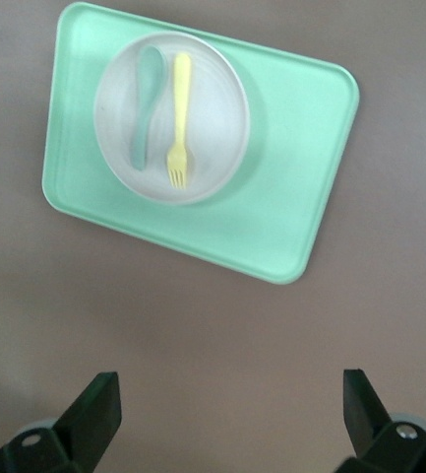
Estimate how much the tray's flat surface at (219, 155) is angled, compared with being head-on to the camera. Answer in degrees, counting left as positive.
17
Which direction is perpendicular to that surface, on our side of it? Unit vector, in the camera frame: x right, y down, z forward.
x=-0.31, y=0.25, z=-0.92
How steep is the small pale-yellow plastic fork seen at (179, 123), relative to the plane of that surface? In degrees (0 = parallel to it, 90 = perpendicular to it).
1°
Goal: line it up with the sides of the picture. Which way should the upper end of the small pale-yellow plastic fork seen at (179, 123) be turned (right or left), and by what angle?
turn it 3° left
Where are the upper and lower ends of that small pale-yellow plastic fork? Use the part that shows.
(183, 52) and (176, 188)
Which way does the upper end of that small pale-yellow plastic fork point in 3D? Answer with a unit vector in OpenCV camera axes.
x=0.08, y=-0.96, z=-0.27
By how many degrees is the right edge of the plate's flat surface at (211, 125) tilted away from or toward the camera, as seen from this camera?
17° toward
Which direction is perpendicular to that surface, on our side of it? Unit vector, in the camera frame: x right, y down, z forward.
x=-0.28, y=0.25, z=-0.93
